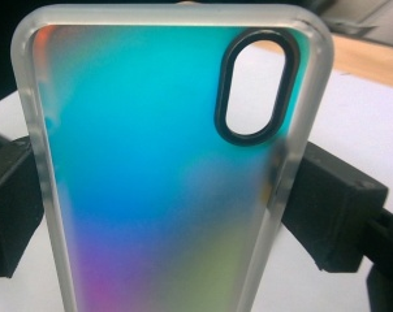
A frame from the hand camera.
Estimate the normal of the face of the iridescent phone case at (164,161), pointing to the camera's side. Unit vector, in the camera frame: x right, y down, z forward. (0.17, 0.44, -0.88)
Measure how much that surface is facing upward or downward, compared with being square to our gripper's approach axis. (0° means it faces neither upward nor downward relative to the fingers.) Downward by 9°.
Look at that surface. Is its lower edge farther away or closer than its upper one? Farther away.
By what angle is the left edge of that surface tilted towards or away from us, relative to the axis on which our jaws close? Away from us by 2°.
